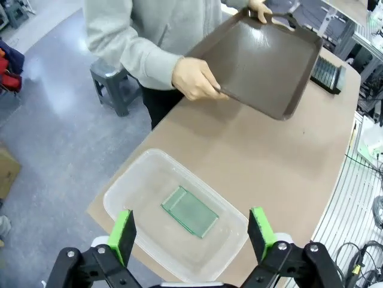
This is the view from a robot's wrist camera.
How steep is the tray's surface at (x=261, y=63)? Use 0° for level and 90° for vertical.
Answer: 5°
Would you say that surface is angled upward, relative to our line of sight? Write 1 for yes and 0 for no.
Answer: 1
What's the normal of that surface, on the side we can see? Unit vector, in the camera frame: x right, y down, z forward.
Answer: (-0.06, -0.42, -0.90)
